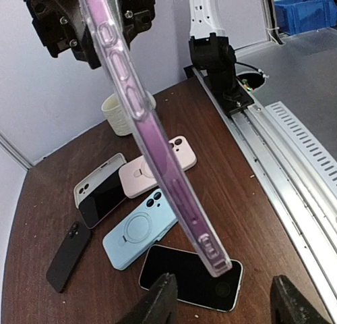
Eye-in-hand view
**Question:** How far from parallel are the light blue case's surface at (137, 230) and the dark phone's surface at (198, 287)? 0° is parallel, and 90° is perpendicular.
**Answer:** 2°

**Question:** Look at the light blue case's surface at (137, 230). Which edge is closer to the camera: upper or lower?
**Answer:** the lower edge

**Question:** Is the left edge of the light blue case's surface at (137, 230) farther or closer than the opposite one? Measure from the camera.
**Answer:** farther

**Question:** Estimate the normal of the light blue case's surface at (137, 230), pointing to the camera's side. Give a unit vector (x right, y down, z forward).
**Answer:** (-0.42, -0.61, -0.68)

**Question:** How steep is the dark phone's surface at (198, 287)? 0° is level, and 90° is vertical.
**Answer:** 3°

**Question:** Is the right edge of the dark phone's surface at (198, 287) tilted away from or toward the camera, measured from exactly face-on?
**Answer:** toward the camera

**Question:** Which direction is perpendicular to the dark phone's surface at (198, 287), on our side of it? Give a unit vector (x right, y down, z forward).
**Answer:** (-0.40, -0.59, -0.70)

